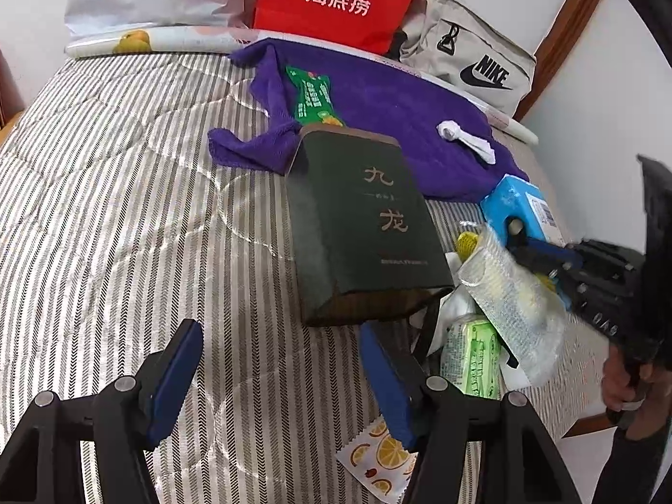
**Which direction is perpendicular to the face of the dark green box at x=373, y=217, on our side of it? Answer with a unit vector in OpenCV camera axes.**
x=0.35, y=-0.46, z=-0.81

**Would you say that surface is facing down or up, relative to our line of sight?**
up

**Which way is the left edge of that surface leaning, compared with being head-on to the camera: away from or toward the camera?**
toward

